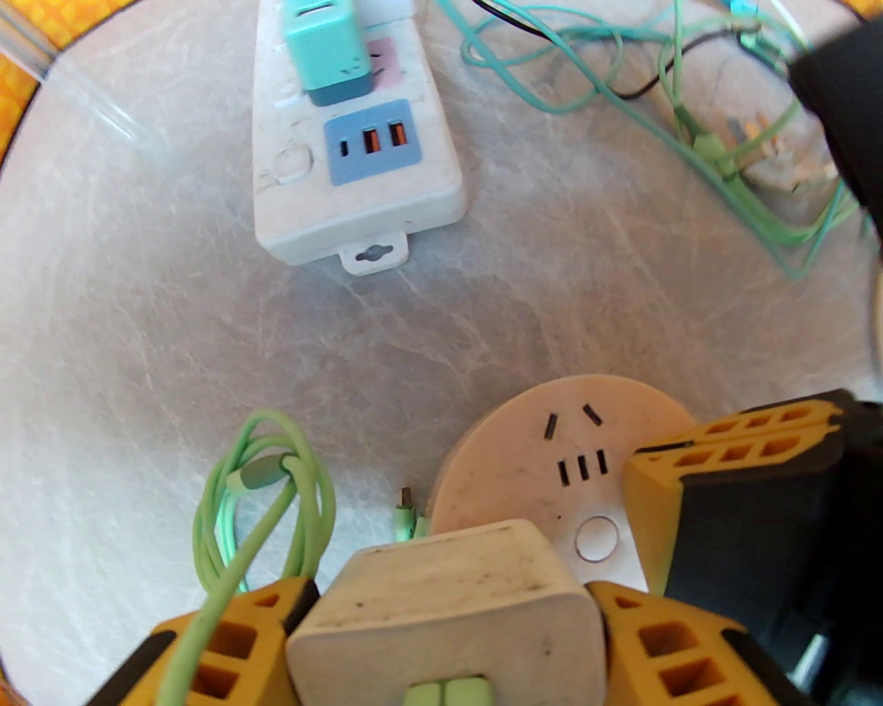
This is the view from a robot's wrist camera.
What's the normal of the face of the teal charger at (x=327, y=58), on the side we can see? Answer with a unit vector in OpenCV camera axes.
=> [0.18, 0.96, -0.20]
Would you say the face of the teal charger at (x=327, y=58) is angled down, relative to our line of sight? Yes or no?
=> Yes
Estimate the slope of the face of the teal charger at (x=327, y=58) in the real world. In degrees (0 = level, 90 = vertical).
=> 88 degrees
